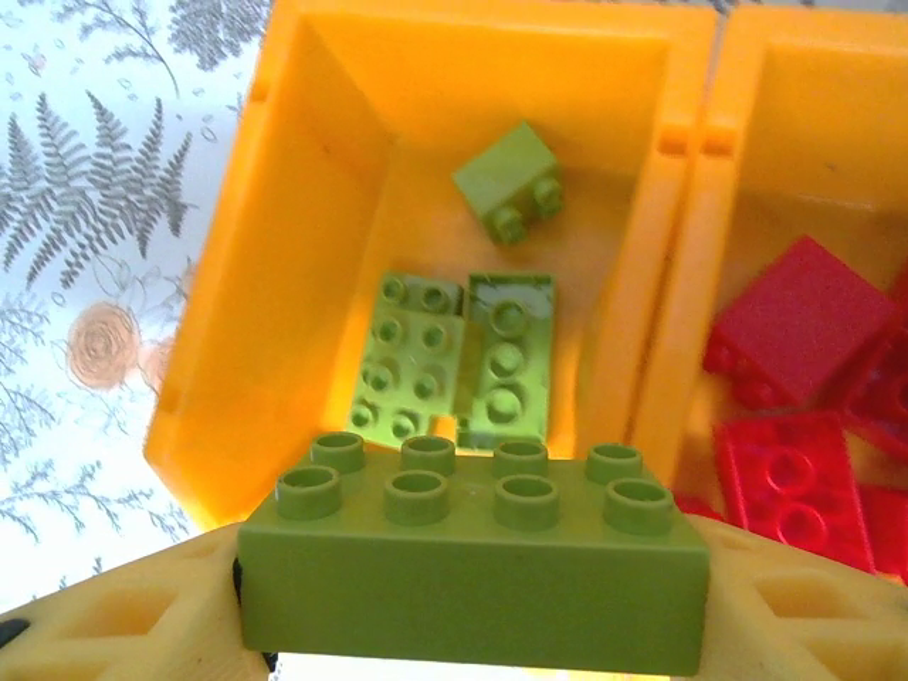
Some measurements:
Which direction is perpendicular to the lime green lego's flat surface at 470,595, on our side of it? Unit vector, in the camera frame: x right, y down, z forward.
[-0.07, 0.16, -0.98]
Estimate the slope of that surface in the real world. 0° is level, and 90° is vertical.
20°
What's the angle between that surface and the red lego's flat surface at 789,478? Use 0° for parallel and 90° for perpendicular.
18°
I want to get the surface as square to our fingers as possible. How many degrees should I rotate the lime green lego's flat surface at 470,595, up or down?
turn it 16° down
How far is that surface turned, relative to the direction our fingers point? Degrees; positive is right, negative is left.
-4
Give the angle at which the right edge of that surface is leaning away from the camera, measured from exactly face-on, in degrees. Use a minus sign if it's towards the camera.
-3
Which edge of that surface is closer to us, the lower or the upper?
upper
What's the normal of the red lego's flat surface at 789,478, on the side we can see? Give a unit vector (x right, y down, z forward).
[-0.26, -0.09, -0.96]
